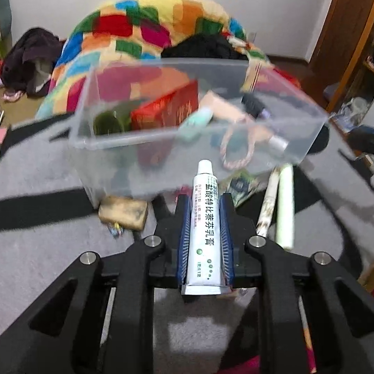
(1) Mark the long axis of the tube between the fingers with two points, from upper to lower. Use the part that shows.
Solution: [206, 159] and [205, 296]
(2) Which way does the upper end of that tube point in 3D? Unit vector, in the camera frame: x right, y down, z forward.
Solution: [0.07, -0.75, 0.66]
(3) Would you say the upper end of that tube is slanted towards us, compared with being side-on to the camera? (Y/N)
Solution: N
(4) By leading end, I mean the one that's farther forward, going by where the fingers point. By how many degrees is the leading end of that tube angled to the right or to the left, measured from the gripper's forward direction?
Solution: to the right by 1°
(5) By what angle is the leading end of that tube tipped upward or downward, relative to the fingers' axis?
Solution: upward by 22°
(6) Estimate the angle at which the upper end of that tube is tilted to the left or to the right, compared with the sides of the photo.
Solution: 0°
